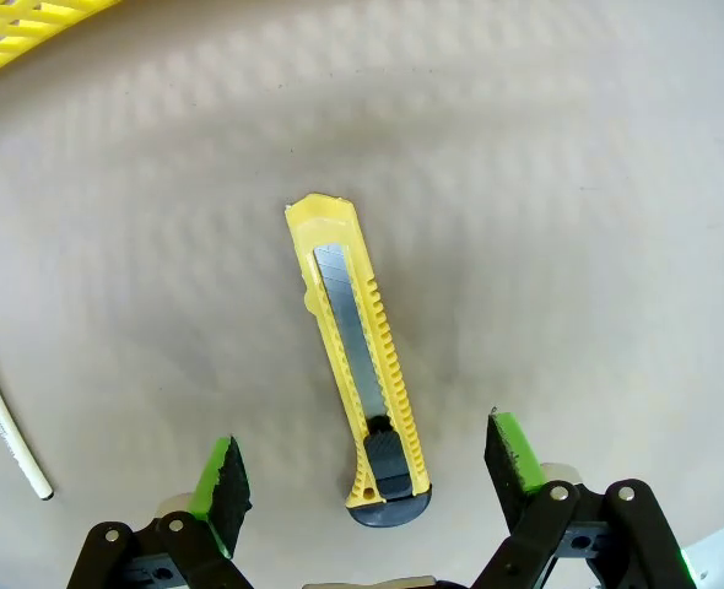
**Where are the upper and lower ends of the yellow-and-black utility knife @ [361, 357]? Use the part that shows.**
[313, 193] and [407, 522]

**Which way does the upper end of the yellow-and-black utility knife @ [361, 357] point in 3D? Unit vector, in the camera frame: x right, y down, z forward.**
[-0.26, -0.93, -0.27]

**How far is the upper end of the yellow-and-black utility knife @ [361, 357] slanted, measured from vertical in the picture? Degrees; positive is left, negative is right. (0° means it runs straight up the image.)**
16

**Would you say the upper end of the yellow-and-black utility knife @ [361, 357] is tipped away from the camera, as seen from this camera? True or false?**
false

